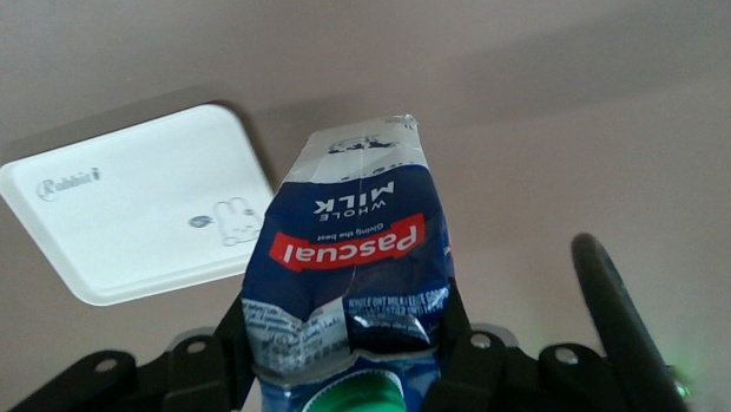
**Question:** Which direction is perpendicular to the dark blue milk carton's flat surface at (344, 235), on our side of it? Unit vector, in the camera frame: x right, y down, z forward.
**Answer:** [-0.15, -0.89, -0.43]

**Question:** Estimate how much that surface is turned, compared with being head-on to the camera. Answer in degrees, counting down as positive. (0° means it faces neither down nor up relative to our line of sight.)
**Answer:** -61

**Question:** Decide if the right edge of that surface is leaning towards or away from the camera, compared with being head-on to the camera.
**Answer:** Towards.

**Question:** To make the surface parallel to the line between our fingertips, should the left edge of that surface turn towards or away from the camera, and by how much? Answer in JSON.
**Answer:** {"turn": "towards", "degrees": 8}

